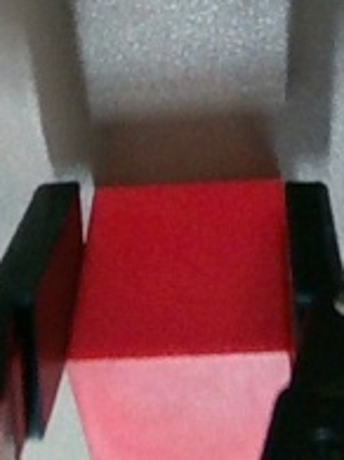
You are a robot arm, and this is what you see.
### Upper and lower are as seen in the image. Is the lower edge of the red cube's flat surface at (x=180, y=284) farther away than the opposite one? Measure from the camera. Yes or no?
no

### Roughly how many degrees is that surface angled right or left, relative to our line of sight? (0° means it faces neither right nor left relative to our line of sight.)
6° left

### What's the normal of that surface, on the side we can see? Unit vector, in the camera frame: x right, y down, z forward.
(-0.10, -0.64, -0.76)

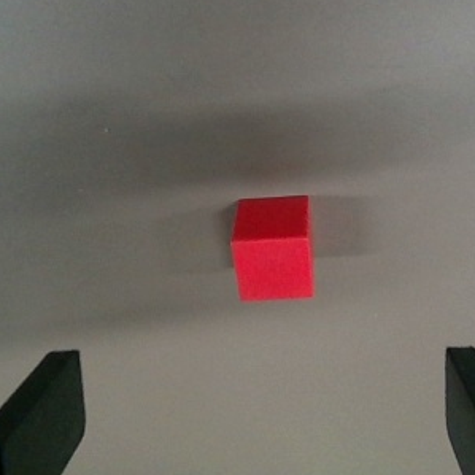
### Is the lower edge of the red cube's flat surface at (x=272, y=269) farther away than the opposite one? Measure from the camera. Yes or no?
yes

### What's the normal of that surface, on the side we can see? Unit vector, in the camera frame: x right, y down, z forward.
(-0.09, 0.56, -0.83)

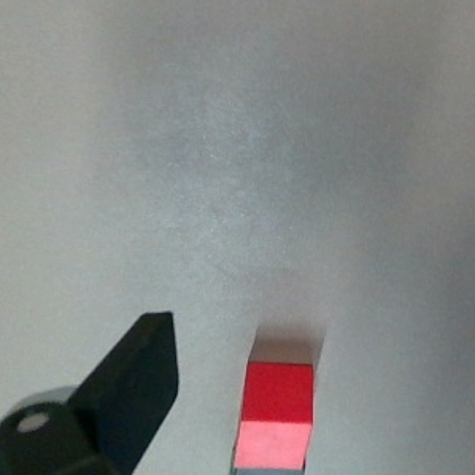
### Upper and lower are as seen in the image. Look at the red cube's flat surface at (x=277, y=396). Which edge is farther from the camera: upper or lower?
upper

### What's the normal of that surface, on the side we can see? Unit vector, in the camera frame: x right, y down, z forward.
(0.13, -0.76, -0.64)

